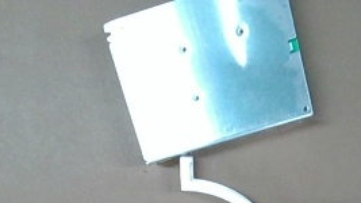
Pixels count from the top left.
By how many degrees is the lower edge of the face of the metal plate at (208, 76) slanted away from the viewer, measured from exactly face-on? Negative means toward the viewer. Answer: -9
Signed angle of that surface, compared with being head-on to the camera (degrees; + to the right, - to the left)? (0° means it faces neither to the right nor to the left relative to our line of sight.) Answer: -4
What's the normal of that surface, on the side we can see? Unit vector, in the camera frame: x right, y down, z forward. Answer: [-0.13, -0.12, -0.99]
